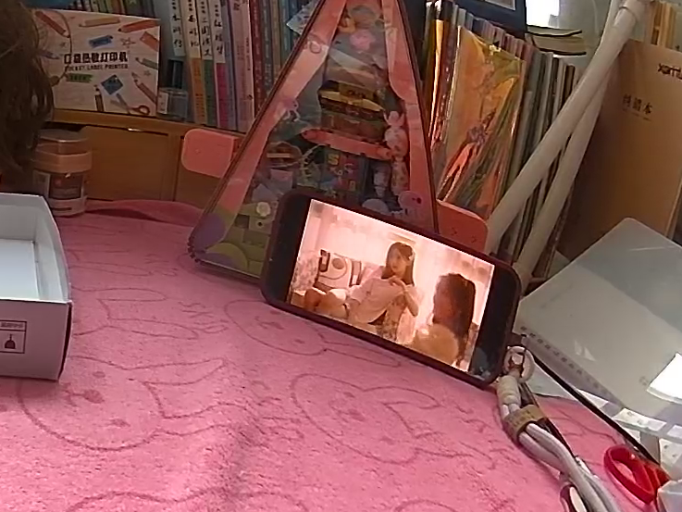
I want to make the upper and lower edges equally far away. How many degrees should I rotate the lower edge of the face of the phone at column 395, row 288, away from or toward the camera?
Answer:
turn it away from the camera by 8 degrees
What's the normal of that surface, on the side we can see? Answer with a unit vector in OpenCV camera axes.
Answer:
[-0.03, -0.18, -0.98]
